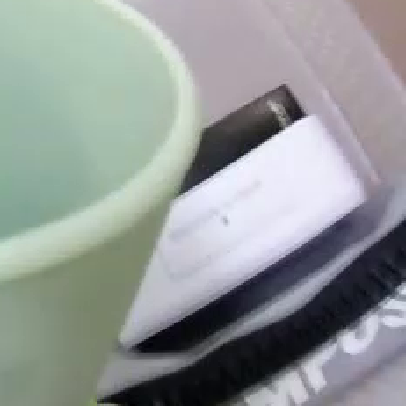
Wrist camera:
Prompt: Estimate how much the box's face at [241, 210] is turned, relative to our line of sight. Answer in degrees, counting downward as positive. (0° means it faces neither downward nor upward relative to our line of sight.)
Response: -9

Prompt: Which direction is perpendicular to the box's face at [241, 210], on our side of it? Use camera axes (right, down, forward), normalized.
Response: (-0.05, -0.17, -0.98)

